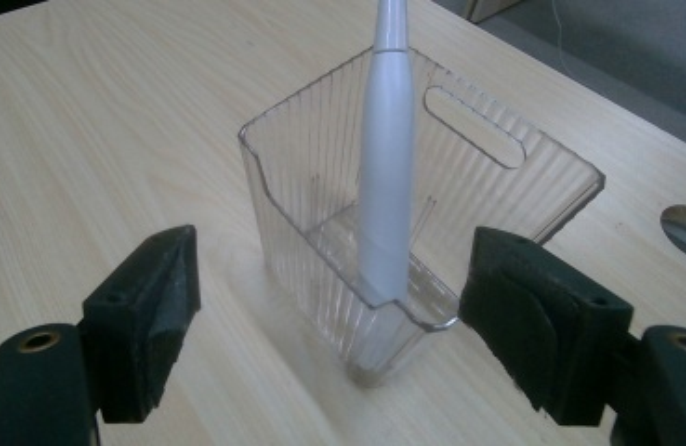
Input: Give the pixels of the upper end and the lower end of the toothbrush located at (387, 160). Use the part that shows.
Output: (390, 0) and (383, 304)
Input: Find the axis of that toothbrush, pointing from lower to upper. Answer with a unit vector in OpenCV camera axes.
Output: [0.01, -0.99, -0.14]
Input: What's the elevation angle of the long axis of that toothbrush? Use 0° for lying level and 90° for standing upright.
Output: 42 deg
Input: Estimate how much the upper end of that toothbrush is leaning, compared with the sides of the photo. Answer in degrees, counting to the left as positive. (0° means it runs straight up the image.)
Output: -1
